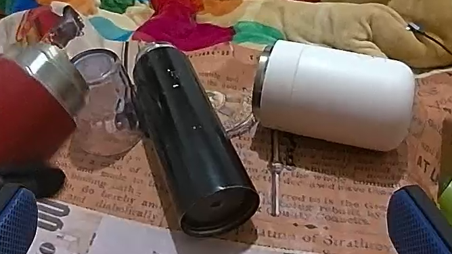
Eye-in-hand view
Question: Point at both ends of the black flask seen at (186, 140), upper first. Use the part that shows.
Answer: (151, 45) and (223, 234)

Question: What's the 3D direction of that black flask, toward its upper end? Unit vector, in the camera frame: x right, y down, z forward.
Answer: (-0.33, -0.68, 0.65)

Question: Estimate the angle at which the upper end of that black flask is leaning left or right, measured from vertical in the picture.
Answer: 21 degrees left

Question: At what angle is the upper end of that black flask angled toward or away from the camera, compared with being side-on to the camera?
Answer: 44 degrees away from the camera

